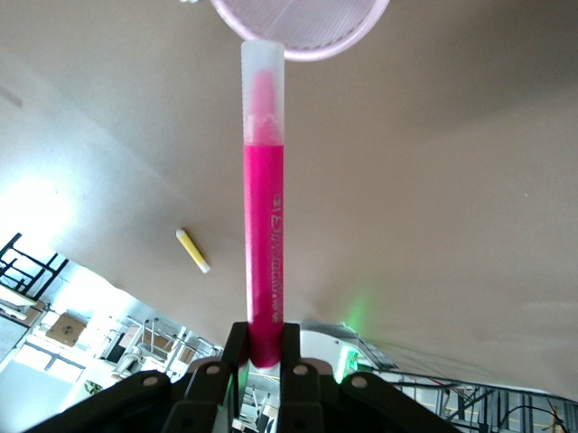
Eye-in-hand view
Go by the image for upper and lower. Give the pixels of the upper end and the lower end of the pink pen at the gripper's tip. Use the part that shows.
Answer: (262, 40) and (266, 367)
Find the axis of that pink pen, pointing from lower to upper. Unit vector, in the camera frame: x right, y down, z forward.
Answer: [0.01, -0.95, -0.30]
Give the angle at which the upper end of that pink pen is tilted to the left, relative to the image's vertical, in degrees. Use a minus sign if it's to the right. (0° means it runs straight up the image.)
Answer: 1
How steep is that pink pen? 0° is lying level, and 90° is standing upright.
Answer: 35 degrees
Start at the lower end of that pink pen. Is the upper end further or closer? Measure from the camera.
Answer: closer
